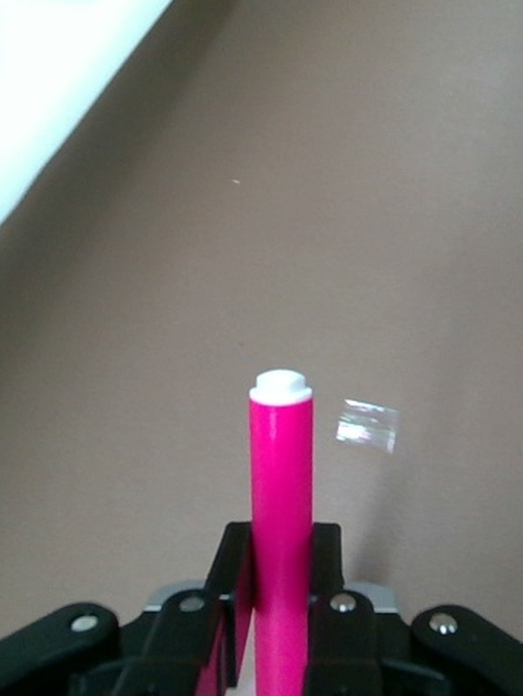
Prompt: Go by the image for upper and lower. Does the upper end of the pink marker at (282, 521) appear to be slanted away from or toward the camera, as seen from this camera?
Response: Toward the camera.

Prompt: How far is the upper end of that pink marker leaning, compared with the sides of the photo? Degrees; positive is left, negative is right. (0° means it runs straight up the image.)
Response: 0

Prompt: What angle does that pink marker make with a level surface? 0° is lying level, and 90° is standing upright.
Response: 40 degrees.

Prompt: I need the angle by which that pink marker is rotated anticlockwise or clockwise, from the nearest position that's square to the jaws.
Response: Clockwise by 2 degrees.

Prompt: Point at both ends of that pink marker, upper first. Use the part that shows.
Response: (282, 370) and (282, 695)

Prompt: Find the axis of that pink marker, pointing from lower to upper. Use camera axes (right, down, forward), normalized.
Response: (-0.01, -0.97, -0.26)

